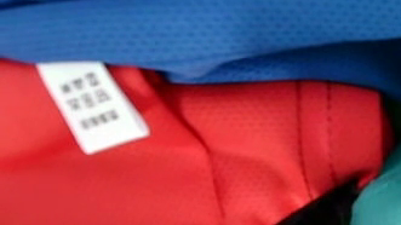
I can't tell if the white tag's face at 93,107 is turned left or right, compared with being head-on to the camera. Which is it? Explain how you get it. Normal (right, down, forward): (-0.37, 0.25, -0.89)
Result: Left.
